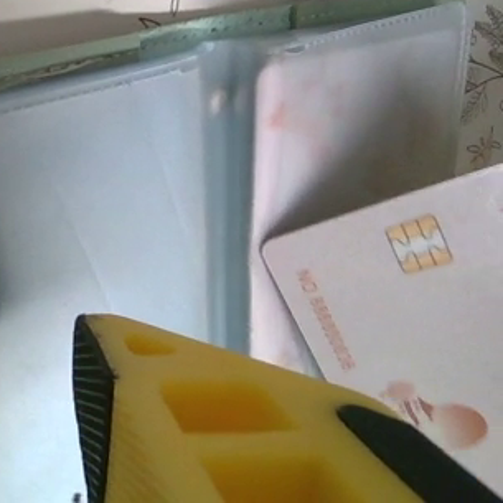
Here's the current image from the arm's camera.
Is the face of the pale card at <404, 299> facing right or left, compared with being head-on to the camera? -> Right.
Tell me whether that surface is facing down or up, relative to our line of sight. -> Down.
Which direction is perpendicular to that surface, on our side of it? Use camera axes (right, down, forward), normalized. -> [0.15, 0.49, -0.86]
